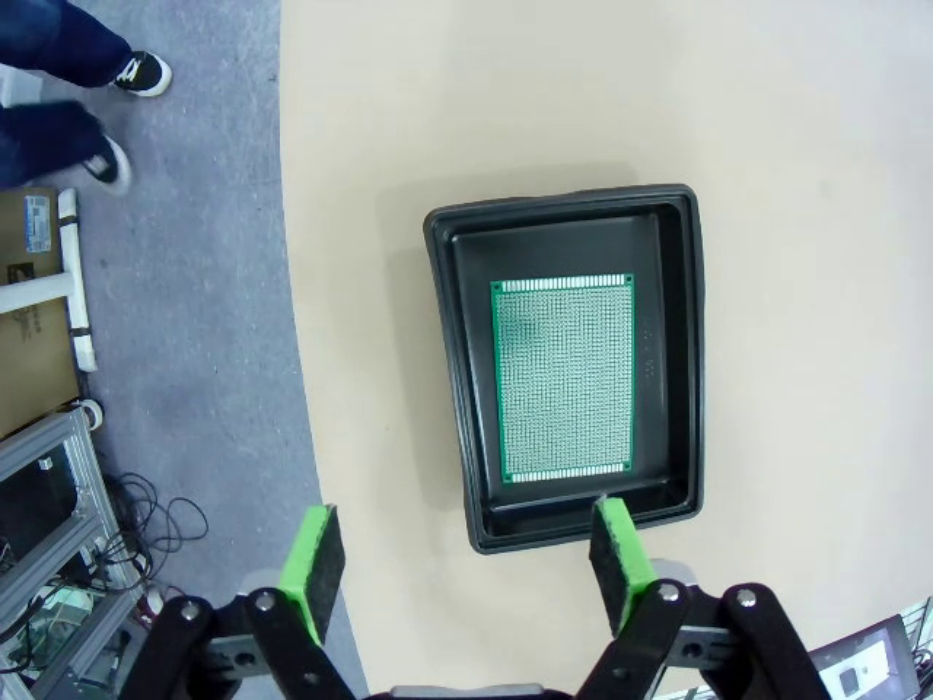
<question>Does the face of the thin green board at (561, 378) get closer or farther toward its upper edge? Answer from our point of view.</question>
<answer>Closer</answer>
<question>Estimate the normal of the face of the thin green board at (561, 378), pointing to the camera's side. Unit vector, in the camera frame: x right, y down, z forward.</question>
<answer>[0.02, 0.24, -0.97]</answer>
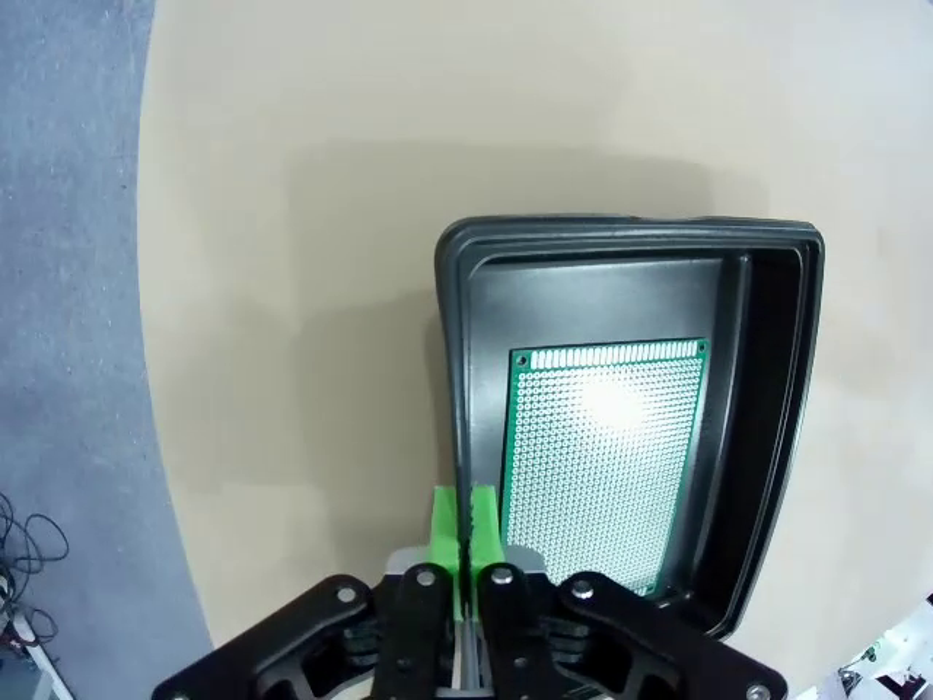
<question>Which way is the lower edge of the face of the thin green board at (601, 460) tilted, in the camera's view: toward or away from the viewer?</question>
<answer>Away</answer>
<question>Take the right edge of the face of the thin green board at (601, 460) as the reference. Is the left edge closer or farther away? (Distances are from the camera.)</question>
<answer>Closer</answer>
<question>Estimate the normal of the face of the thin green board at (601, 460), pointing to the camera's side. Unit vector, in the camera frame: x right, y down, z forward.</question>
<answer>[0.26, 0.27, -0.93]</answer>
